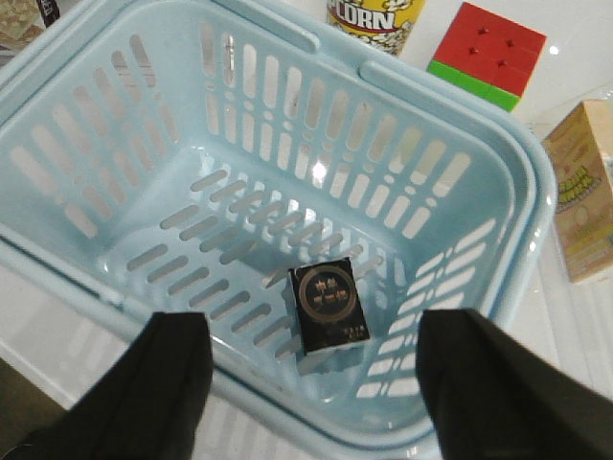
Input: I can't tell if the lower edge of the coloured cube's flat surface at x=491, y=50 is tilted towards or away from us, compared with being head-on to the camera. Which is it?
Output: towards
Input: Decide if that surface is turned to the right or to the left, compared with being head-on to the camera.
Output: right
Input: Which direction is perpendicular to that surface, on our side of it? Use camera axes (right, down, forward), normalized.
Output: (0.09, -0.38, -0.92)
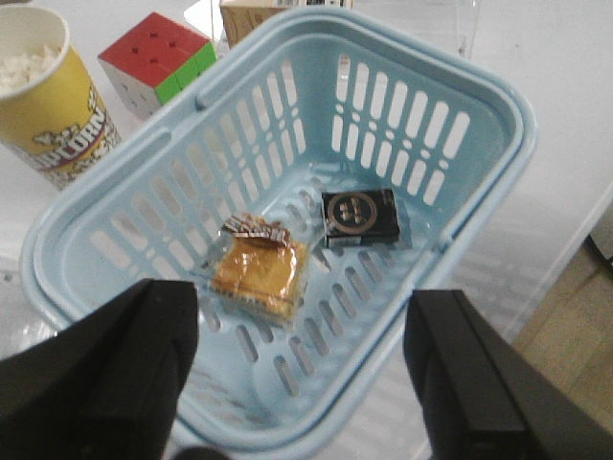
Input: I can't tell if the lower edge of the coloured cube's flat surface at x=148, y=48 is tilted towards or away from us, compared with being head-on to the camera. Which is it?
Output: towards
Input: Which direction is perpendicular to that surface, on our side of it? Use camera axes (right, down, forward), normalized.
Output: (-0.05, -0.44, -0.90)
